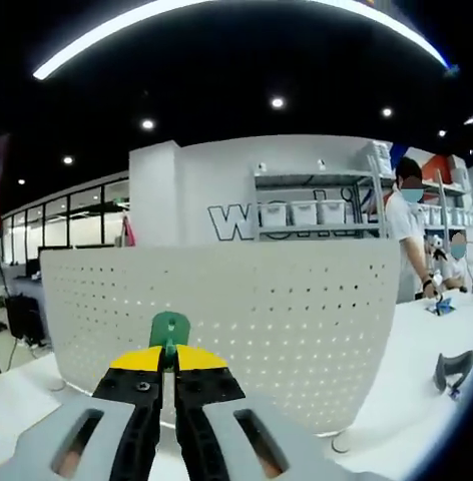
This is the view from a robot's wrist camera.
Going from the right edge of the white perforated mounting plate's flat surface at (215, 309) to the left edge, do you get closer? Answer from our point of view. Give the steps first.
Normal (right, down, forward): (-0.10, 0.00, -0.99)
Result: no
